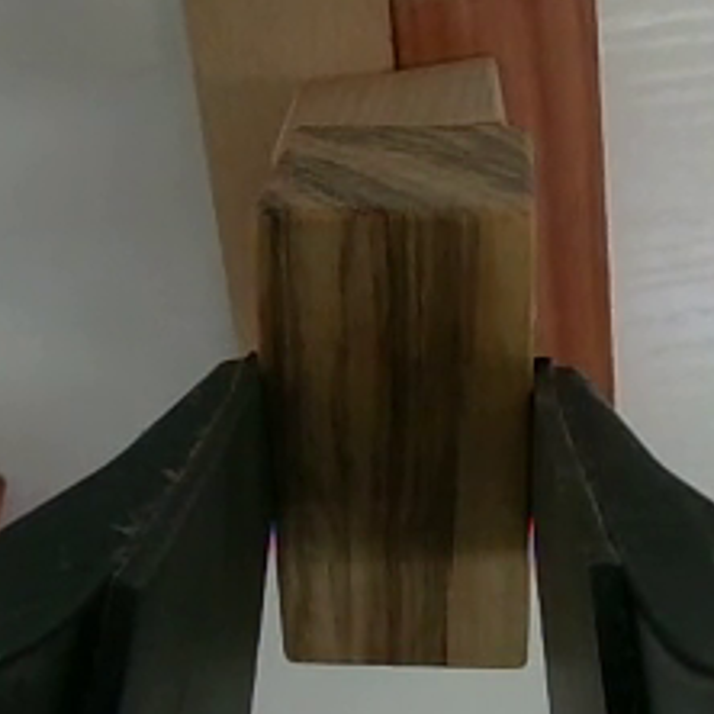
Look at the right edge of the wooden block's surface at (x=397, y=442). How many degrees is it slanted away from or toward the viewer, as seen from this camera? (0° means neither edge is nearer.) 5° toward
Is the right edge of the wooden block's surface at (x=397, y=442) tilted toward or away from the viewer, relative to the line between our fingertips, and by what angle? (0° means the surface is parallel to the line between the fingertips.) 2° toward
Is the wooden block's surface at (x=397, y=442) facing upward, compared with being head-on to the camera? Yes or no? No
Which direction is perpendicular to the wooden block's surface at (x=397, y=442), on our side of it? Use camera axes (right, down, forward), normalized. [-0.10, 0.48, -0.87]
